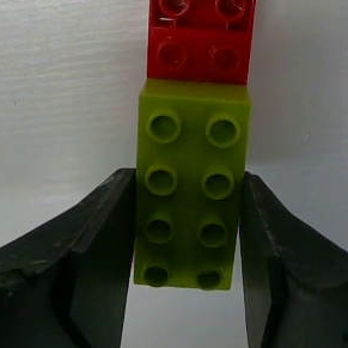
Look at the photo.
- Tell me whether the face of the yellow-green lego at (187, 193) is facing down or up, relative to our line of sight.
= Down
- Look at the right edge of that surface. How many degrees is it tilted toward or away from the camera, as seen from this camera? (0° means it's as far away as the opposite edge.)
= 4° toward
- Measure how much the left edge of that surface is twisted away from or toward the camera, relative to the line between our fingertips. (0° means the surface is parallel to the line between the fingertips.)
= 1° away
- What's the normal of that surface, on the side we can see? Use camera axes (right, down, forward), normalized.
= [-0.09, 0.39, -0.92]
